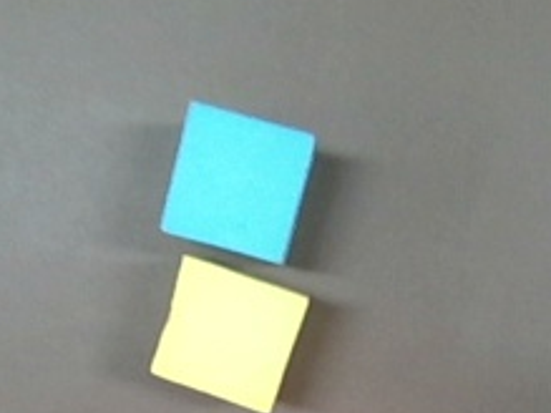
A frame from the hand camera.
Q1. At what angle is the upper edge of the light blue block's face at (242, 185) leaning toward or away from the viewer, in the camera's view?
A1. away by 5 degrees

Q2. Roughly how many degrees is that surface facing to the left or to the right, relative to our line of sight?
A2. left by 3 degrees

